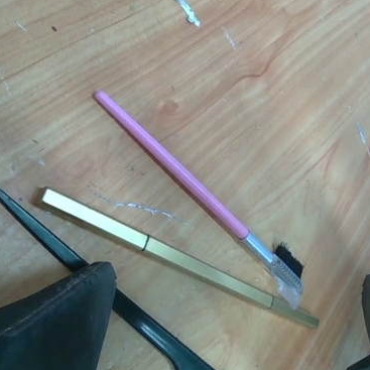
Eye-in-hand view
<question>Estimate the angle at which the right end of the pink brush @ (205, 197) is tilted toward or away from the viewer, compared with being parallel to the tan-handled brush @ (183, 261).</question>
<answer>5° toward the viewer</answer>
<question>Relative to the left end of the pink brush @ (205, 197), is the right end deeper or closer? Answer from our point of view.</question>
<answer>deeper</answer>
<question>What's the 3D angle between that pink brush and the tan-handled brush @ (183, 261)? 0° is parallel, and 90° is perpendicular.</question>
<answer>12°</answer>
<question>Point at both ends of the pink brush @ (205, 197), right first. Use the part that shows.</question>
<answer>(306, 296) and (97, 91)</answer>
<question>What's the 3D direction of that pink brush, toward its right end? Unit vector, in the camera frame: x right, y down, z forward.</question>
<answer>x=0.66, y=0.64, z=0.40</answer>
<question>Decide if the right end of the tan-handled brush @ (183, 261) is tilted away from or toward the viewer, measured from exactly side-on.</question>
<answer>away from the viewer</answer>
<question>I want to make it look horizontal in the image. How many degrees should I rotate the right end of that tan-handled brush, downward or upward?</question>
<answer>turn it 26° upward</answer>
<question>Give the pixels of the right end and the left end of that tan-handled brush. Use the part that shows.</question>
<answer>(317, 325) and (43, 193)</answer>
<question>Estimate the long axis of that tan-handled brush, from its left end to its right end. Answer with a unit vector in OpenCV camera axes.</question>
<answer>x=0.74, y=0.46, z=0.49</answer>
